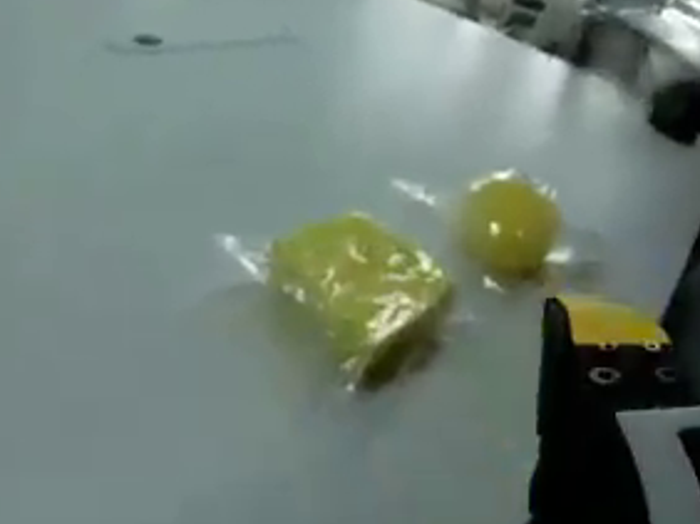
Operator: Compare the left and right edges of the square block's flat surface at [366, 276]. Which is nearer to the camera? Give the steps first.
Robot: Normal (right, down, forward): [0.23, -0.68, -0.69]
Result: left
